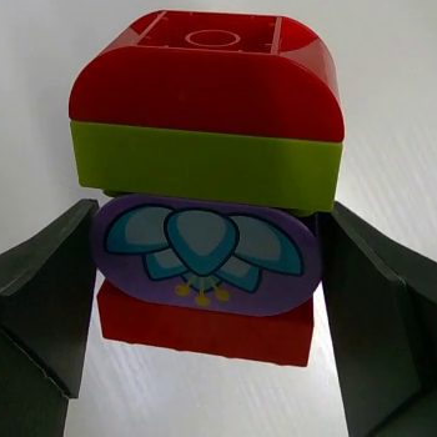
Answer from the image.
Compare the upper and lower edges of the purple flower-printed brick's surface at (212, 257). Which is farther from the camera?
The lower edge.
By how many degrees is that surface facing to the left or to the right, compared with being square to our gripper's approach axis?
To the left by 9 degrees.
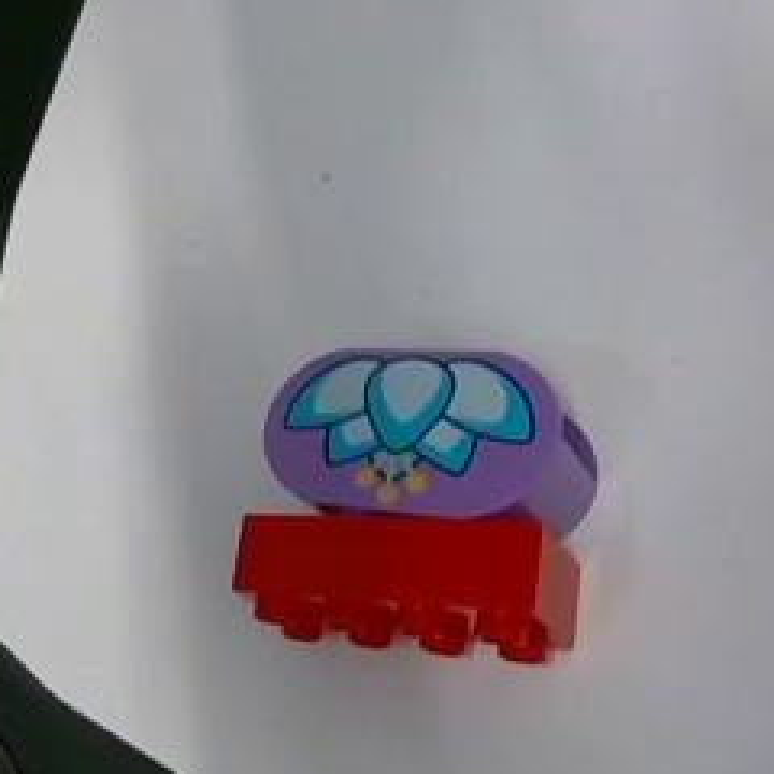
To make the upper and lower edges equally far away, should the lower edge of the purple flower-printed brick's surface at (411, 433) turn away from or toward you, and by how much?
Turn it away from me by 21 degrees.
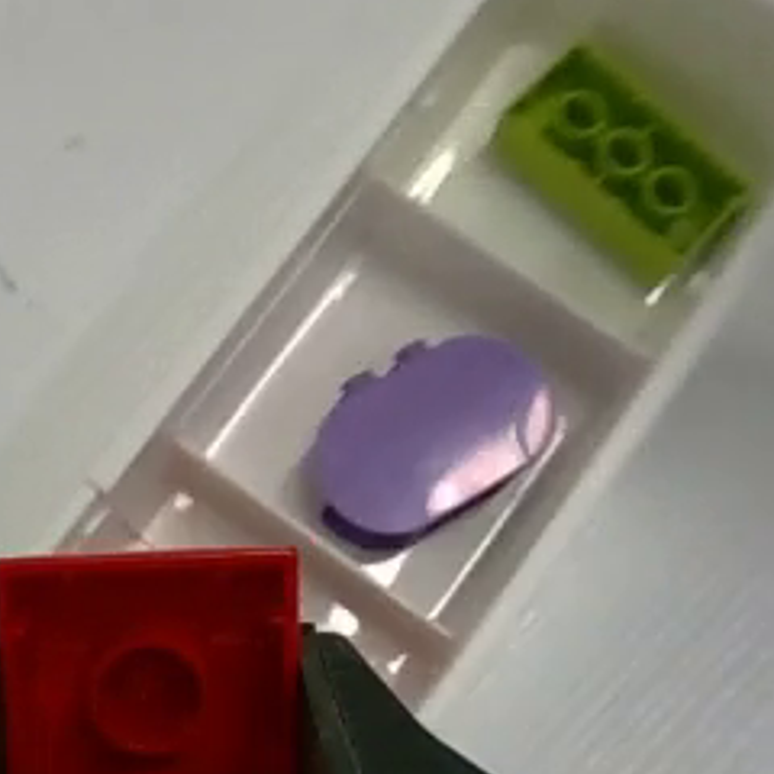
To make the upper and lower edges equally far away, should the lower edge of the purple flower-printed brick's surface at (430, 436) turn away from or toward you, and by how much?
Turn it away from me by 12 degrees.
